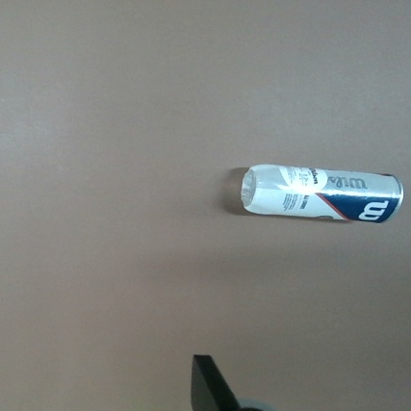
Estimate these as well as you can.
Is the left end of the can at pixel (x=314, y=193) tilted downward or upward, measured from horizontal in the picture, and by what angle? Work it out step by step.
Ends: left (x=242, y=186); right (x=402, y=202)
Result: up by 5 degrees
